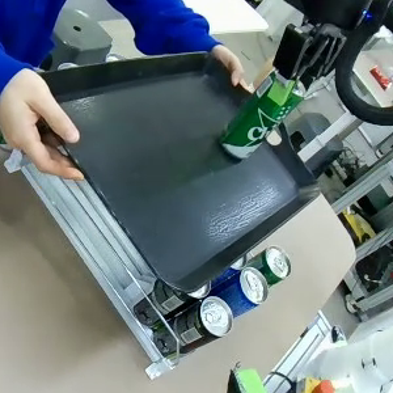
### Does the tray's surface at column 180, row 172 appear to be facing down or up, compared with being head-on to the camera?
Up.

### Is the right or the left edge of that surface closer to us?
The left edge.

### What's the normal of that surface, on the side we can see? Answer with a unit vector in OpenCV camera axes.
x=0.59, y=-0.49, z=-0.64

